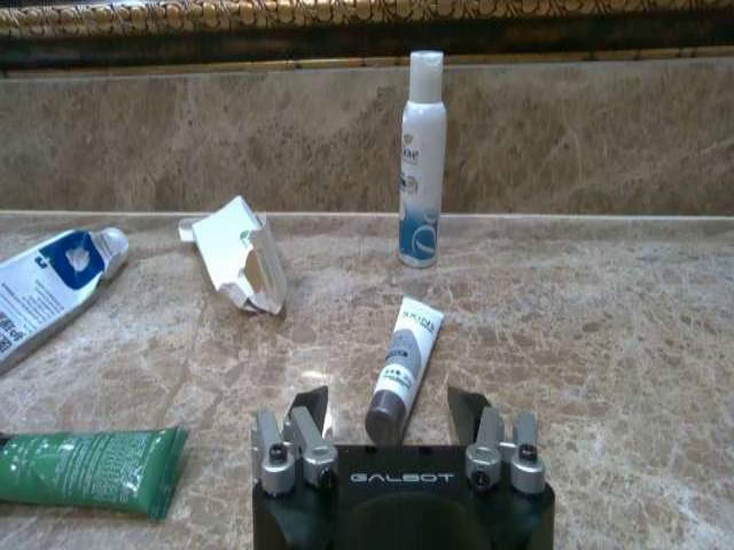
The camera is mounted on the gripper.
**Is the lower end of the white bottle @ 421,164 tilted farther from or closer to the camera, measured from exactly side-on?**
farther

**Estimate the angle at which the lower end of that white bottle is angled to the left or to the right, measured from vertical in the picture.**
2 degrees left

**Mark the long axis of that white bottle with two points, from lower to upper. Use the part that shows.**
417,266 and 426,52

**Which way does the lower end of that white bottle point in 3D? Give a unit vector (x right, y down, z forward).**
[0.00, 0.92, 0.39]

